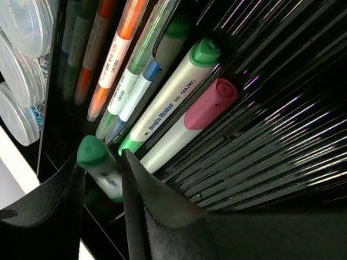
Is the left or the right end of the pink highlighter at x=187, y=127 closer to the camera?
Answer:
the right end
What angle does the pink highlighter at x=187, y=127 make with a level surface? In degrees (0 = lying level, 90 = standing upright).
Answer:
0°
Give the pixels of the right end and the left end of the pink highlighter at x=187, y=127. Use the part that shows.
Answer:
x=232, y=84 and x=145, y=168
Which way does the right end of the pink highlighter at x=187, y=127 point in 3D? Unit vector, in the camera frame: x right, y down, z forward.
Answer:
[0.41, -0.43, -0.81]
